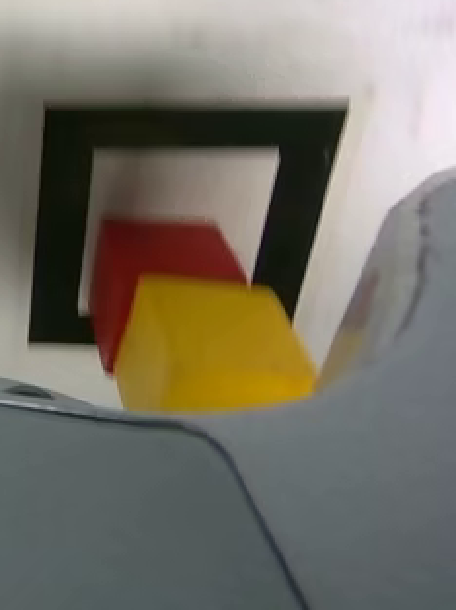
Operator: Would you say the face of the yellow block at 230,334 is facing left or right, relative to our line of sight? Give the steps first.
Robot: Normal (right, down, forward): x=0.21, y=-0.77, z=-0.61
Result: Right
